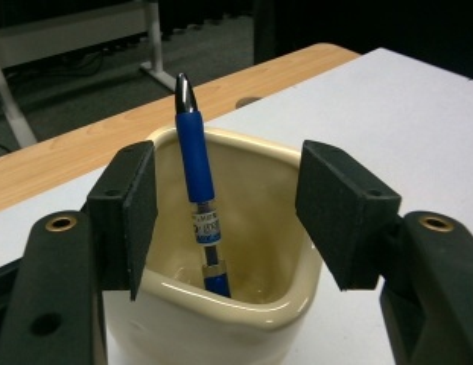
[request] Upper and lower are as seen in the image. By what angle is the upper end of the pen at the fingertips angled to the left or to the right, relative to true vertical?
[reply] left by 8°
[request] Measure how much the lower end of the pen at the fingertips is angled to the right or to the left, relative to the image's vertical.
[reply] right by 10°
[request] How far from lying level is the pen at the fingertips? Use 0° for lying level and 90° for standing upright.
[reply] 58°
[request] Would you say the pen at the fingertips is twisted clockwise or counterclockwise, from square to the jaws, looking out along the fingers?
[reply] CCW
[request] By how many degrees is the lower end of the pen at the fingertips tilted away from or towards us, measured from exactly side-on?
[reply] away by 11°
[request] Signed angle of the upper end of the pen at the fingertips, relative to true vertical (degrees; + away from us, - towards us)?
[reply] 32
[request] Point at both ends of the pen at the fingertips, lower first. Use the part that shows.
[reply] 220,298 and 180,73
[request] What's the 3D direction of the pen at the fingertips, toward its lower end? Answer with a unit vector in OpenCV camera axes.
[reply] [0.16, 0.97, 0.17]
